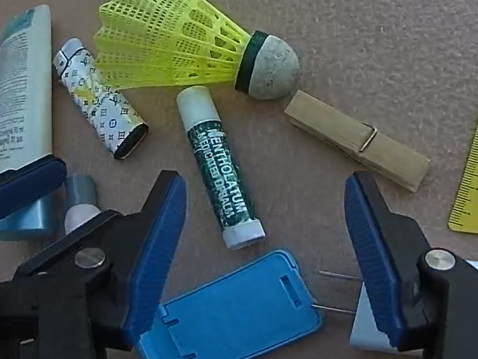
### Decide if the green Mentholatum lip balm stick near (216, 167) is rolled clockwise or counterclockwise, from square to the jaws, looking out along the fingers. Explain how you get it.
Ends: upper (188, 88); lower (246, 245)
Axis, lower to upper (right, down, forward): [-0.34, -0.89, 0.29]
Fingers: [0.05, -0.49, 0.87]
Result: CCW

